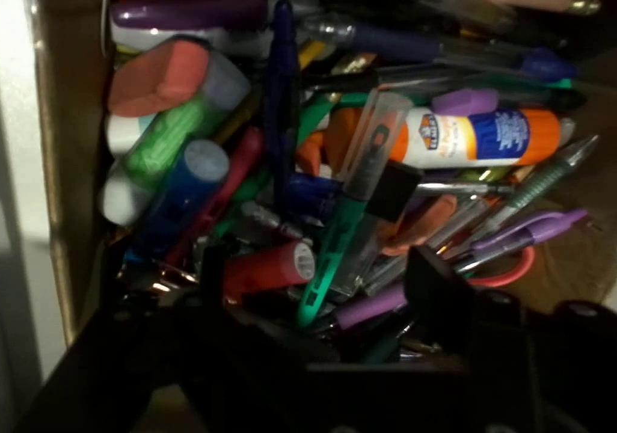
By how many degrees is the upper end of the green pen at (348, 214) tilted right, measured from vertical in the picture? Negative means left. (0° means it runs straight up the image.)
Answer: 22
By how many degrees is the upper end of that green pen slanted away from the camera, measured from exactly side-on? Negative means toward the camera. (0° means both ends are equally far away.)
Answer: -31
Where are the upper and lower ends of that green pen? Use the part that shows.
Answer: (396, 94) and (302, 327)
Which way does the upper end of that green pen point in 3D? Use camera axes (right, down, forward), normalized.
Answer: x=0.27, y=-0.81, z=-0.51
